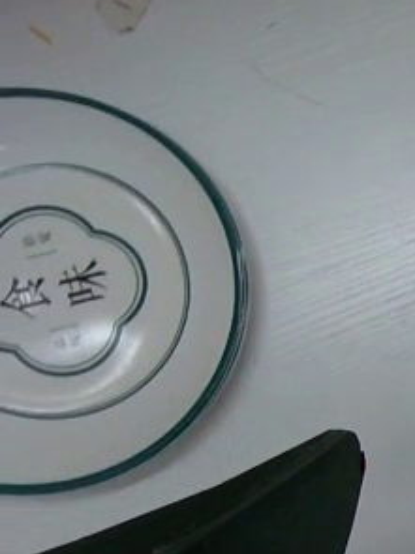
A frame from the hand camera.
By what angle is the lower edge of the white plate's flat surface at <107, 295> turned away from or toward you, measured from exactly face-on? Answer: toward by 8°
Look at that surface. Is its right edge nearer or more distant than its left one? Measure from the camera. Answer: nearer
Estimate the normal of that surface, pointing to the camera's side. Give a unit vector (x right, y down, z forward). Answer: [-0.32, -0.15, -0.94]
